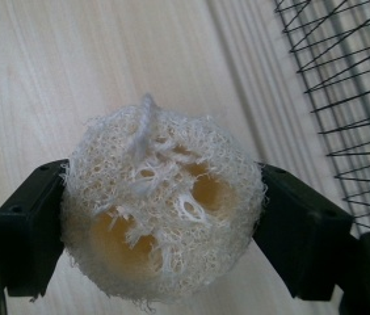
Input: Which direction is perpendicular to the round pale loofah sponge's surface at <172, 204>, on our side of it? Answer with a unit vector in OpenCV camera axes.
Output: x=0.21, y=0.11, z=-0.97
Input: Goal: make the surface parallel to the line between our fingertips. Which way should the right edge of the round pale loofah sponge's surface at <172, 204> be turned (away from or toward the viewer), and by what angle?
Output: Turn it toward the viewer by 1 deg.
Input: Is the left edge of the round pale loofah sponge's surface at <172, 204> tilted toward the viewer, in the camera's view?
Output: Yes.
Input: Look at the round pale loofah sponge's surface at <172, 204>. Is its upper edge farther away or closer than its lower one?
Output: Closer.
